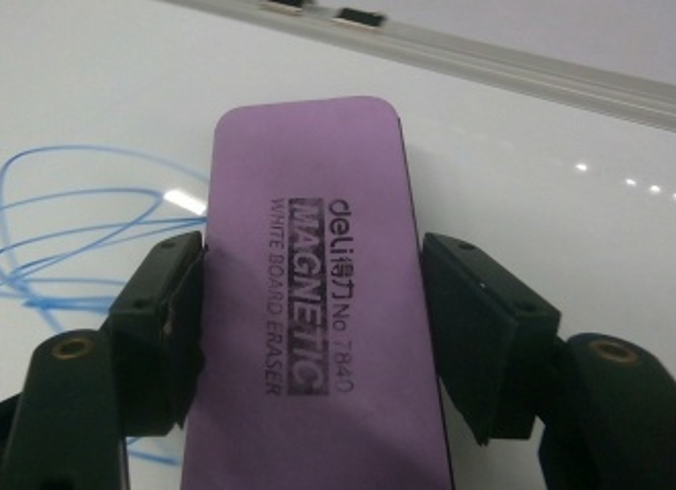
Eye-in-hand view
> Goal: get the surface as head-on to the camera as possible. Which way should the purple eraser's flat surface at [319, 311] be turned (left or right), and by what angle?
0 deg
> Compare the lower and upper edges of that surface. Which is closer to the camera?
lower
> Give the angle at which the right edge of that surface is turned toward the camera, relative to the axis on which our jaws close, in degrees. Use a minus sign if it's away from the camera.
7
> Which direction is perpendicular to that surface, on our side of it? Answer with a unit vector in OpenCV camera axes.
(0.04, -0.39, -0.92)
